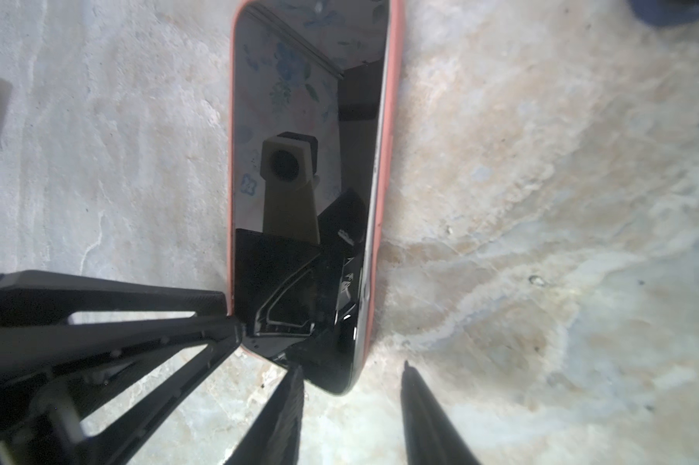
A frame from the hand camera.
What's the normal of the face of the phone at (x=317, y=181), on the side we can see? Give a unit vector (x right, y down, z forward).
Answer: [-0.28, 0.11, -0.95]
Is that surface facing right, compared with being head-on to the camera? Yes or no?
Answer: no
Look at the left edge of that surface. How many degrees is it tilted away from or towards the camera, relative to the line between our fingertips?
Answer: away by 16°
